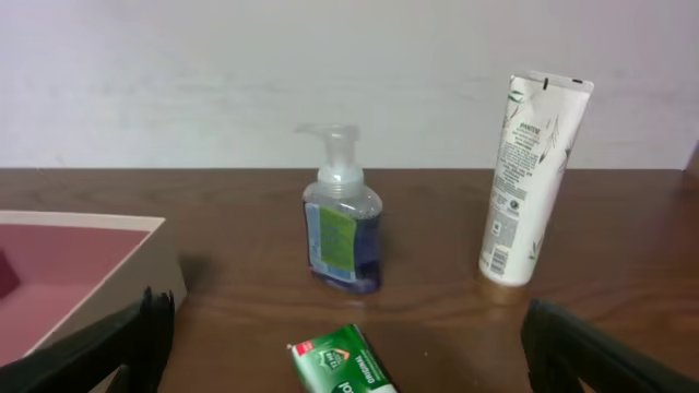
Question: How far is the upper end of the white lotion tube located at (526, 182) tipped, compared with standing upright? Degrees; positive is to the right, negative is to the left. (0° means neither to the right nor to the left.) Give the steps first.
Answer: Ends: upper (550, 73); lower (504, 285)
Axis, lower to upper (right, down, forward): (0.01, -0.92, -0.40)
Up: (-0.01, -0.88, -0.48)
Result: -2

